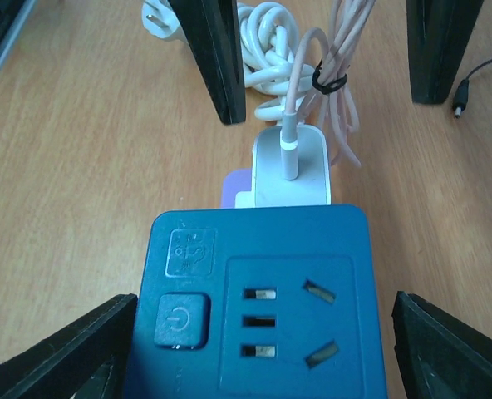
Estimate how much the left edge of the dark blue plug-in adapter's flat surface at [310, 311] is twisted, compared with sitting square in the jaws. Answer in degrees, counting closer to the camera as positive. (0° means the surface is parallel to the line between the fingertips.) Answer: -7
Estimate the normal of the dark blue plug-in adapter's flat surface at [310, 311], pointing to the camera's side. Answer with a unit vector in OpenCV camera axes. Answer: (-0.18, -0.44, -0.88)
